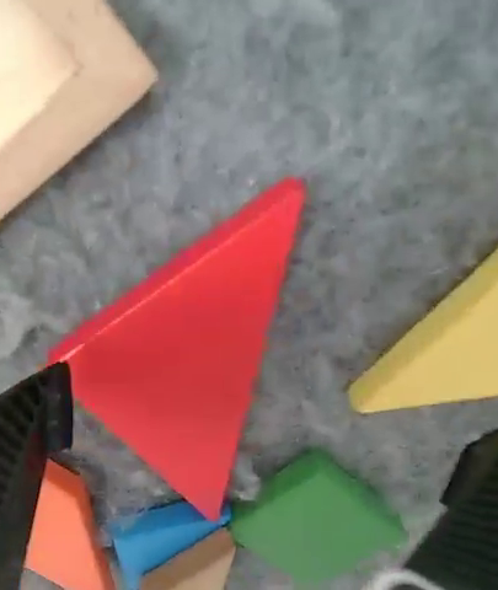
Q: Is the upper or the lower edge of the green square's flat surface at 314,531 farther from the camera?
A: The lower edge.
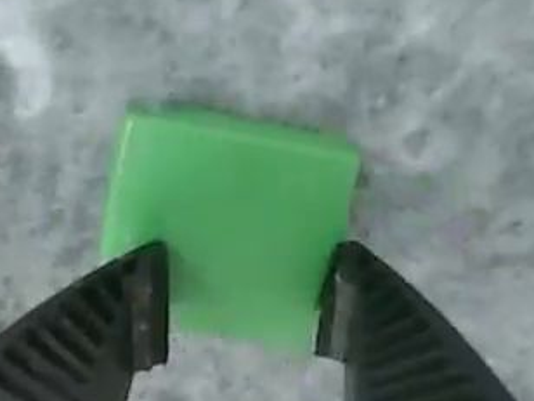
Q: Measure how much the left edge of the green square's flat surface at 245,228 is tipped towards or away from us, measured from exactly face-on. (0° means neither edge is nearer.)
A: Away from us by 2 degrees.
